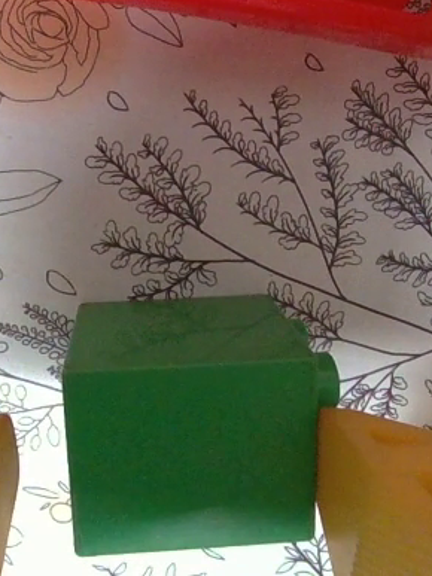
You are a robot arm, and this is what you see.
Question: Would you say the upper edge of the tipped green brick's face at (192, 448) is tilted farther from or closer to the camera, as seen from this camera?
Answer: closer to the camera

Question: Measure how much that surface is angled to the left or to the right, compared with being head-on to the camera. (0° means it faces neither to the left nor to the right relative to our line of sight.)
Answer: to the right by 7°

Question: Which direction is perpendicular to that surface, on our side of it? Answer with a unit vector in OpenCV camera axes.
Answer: [0.15, 0.26, -0.96]

